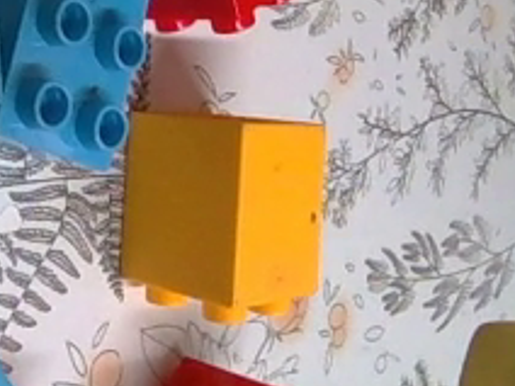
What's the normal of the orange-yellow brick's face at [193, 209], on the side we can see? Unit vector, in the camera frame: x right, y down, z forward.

(-0.55, 0.06, -0.83)

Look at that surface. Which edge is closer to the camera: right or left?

right

